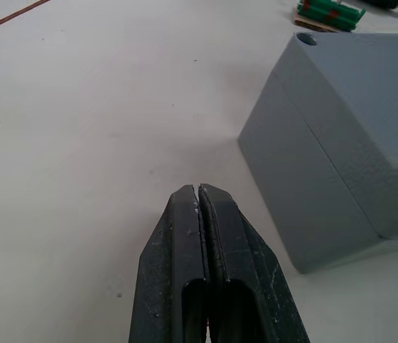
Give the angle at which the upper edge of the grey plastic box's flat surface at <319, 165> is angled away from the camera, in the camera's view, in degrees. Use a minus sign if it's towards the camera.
-4

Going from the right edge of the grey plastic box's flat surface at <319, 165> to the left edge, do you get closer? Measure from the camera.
no

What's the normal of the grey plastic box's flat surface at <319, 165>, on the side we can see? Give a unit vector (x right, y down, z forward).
x=-0.91, y=0.06, z=-0.41

